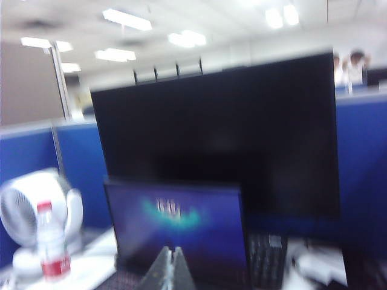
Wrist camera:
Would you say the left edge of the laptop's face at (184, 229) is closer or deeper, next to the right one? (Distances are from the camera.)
Deeper

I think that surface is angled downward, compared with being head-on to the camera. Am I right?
Yes

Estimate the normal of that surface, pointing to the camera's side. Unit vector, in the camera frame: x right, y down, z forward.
x=-0.47, y=0.27, z=-0.84

